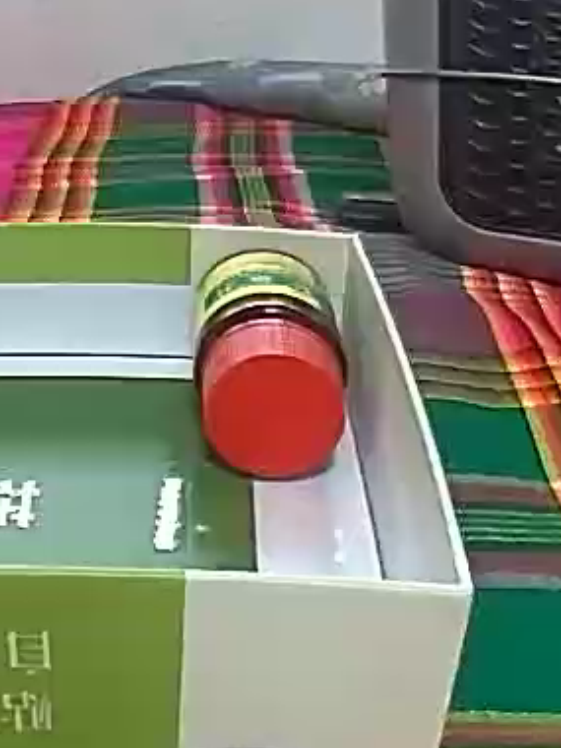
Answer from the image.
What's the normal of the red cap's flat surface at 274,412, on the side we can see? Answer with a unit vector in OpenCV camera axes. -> (-0.01, 0.42, -0.91)
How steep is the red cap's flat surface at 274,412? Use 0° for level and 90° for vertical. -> 90 degrees
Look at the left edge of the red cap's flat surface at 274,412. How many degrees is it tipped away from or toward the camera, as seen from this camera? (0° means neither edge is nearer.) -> 1 degree away
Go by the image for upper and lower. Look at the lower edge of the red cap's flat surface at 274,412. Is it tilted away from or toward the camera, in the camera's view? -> away
